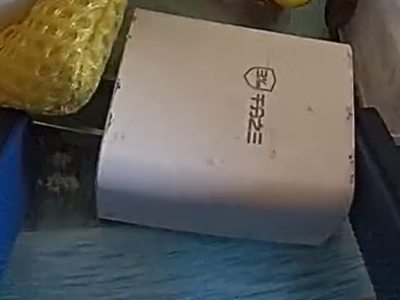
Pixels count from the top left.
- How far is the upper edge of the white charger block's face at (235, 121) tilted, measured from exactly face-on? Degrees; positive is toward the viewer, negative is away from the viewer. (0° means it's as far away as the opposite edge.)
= -28
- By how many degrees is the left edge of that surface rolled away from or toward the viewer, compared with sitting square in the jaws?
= 4° toward the viewer
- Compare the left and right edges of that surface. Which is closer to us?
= the left edge
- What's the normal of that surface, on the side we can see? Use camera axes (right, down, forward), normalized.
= [0.10, -0.42, -0.90]
